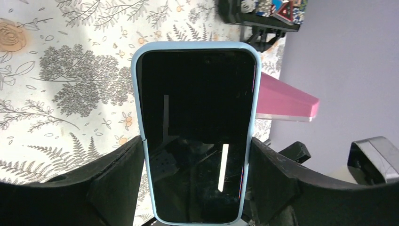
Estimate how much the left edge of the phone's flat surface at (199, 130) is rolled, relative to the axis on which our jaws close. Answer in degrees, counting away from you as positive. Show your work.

Normal (right, down, forward): (0.01, 0.37, -0.93)
Line between the fingertips: (1.00, 0.00, 0.00)
Result: -1

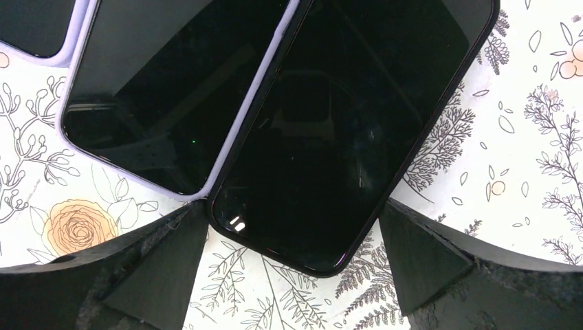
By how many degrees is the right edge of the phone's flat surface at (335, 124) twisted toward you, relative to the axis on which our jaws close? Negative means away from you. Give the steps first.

Normal (right, down, forward): (0.00, 0.22, -0.98)
Line between the fingertips: (1.00, -0.01, -0.02)
Result: -1

